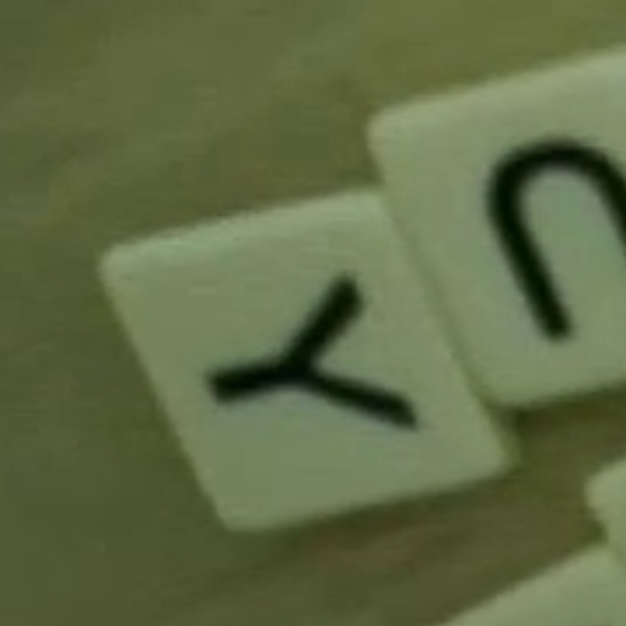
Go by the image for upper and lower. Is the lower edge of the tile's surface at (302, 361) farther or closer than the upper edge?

Farther

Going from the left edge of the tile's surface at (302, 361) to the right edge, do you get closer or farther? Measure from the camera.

Closer

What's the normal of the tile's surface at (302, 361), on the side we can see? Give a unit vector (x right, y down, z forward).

[-0.40, 0.33, -0.85]

